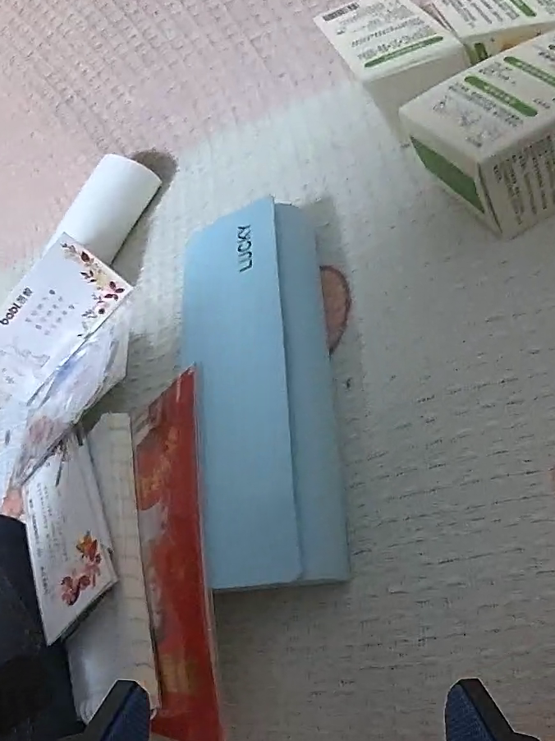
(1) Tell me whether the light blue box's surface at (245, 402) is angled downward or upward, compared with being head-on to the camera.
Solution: Upward
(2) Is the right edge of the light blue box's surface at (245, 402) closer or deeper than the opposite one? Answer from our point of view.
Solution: Closer
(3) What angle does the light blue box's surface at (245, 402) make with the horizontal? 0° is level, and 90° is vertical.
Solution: 1°
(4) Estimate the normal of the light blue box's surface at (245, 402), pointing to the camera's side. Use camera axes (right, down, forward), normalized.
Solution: [-0.51, -0.37, -0.78]
